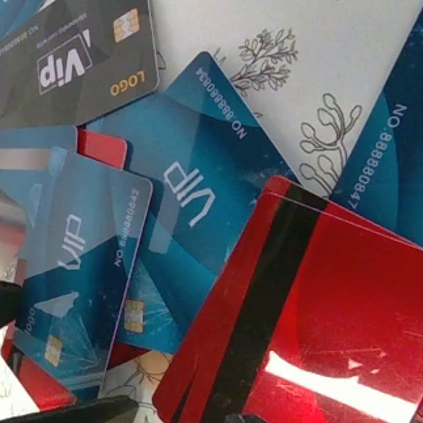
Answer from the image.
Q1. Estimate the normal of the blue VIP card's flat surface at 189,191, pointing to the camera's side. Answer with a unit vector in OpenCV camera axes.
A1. x=-0.56, y=-0.01, z=-0.83

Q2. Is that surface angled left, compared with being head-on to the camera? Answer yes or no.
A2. yes

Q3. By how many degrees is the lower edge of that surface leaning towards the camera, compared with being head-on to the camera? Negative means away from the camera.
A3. 3

